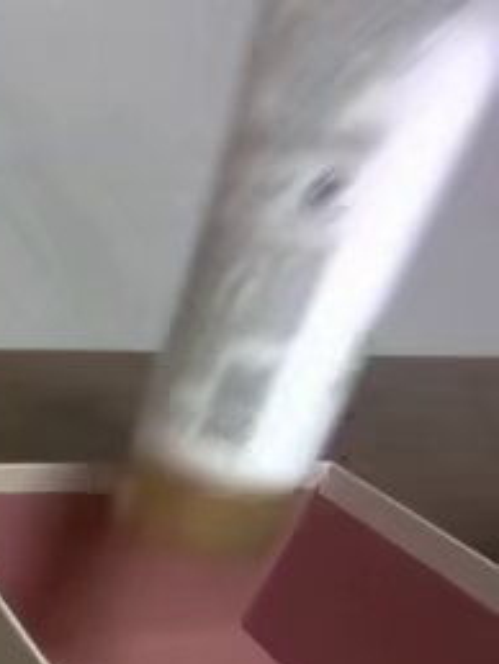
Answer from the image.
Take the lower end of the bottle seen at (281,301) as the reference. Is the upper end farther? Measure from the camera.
No
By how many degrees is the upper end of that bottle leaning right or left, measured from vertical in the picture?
Right by 22 degrees
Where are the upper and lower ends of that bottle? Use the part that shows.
(404,1) and (183,545)
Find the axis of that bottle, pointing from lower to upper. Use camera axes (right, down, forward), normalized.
[0.28, -0.94, -0.20]
